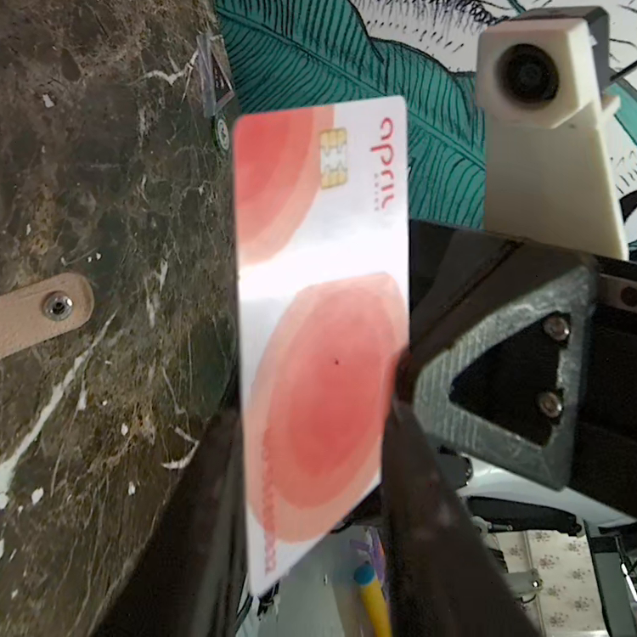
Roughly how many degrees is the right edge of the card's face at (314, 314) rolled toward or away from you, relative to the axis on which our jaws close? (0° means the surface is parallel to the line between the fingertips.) Away by 37°
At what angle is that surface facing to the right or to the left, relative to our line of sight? Right by 41°
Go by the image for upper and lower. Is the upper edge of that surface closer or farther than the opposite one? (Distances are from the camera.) Closer
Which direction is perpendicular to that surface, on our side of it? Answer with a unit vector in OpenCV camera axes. x=0.62, y=0.32, z=-0.72
